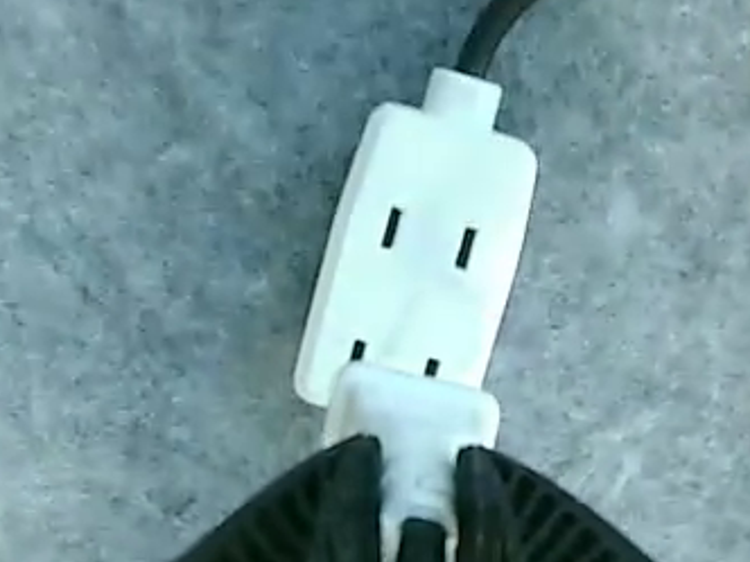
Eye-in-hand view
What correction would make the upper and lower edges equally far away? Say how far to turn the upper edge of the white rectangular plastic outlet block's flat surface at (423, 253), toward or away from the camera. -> 0°
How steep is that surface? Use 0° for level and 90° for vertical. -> 6°
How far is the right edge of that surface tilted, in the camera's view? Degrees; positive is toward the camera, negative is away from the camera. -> 3
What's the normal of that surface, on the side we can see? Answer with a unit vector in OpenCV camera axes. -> x=-0.10, y=0.03, z=-0.99
